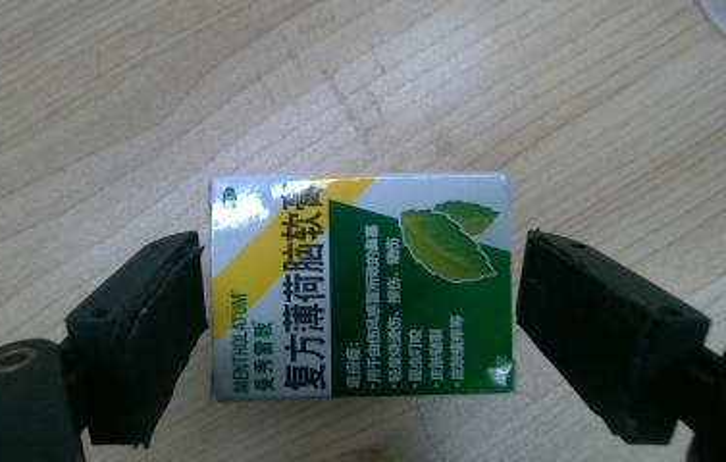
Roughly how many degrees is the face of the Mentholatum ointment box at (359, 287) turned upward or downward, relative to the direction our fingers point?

21 degrees upward

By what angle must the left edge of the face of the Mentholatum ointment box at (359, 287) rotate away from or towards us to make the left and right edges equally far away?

turn it 6 degrees away from us

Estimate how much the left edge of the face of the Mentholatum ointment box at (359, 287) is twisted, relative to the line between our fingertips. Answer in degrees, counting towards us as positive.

0

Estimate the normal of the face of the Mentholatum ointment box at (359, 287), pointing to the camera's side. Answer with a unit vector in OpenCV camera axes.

(0.12, -0.04, -0.99)

